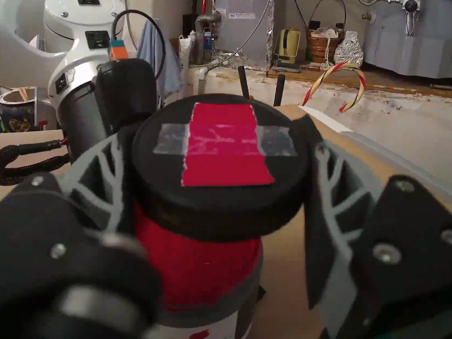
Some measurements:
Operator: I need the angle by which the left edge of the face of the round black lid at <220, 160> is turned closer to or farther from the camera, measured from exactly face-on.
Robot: Closer to the camera by 2°.
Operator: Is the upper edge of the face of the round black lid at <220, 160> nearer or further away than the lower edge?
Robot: Further away.
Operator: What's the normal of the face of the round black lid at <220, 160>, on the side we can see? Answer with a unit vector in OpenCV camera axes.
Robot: (0.04, -0.65, -0.76)
